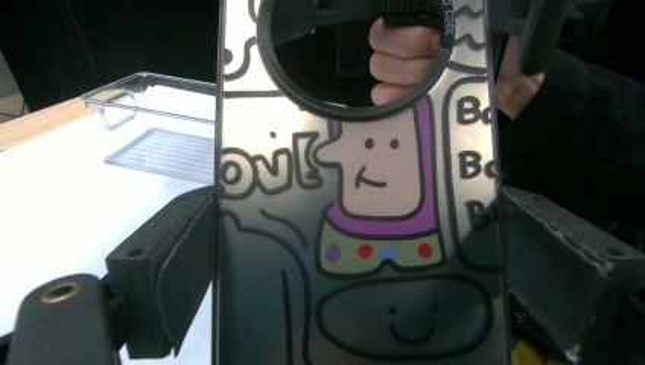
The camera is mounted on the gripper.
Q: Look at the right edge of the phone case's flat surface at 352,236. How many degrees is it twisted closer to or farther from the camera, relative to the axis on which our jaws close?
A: 1 deg farther from the camera
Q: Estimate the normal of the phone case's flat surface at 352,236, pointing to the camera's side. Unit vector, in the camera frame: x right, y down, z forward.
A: (0.01, -0.07, -1.00)
